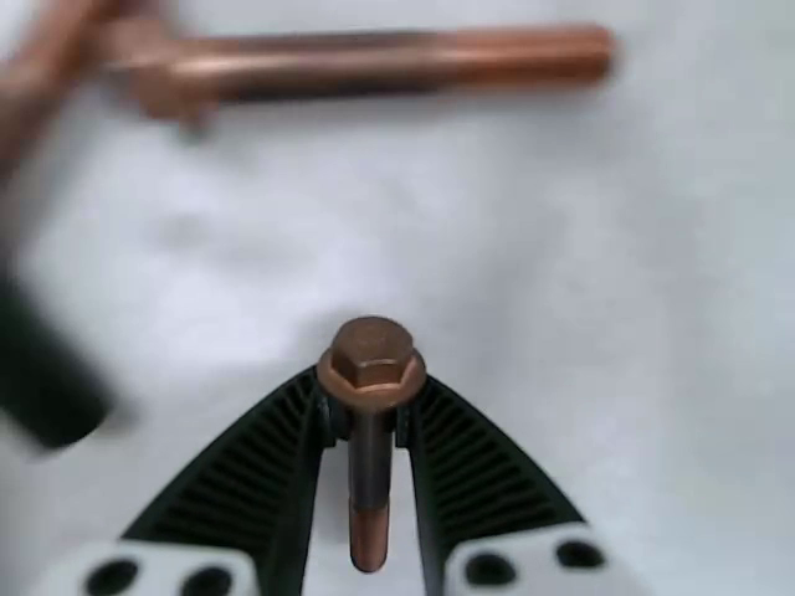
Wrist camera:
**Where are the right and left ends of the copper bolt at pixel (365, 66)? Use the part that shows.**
(613, 51) and (110, 80)

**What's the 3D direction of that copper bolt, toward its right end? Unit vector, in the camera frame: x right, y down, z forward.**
(0.99, -0.09, 0.07)

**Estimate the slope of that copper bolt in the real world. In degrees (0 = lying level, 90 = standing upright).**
3 degrees.

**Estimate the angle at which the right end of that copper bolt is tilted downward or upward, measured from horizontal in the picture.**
Up by 3 degrees.

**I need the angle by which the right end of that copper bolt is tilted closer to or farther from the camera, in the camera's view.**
Farther by 3 degrees.

